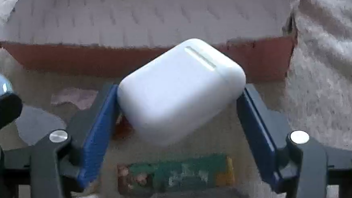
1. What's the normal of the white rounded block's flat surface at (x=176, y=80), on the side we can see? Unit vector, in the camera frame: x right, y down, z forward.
x=-0.19, y=-0.58, z=-0.79
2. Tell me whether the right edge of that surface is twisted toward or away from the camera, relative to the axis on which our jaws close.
Toward the camera.
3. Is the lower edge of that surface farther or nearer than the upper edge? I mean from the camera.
Nearer.
